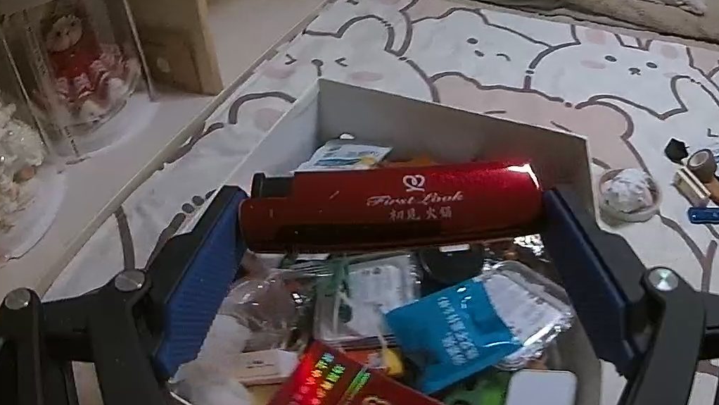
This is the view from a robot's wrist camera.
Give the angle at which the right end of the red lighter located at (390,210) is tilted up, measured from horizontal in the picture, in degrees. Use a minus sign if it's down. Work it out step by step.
Ends: right (541,194); left (239,214)
Result: 4
